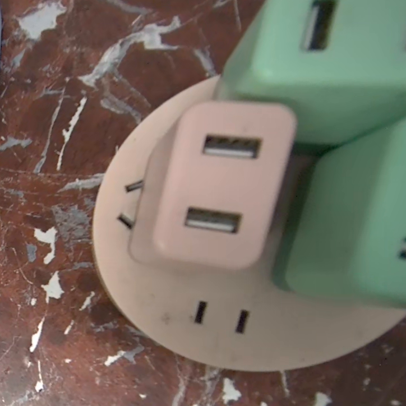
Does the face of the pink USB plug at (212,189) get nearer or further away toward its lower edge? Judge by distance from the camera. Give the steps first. Normal (right, down, forward): [0.26, -0.13, -0.96]
Result: nearer
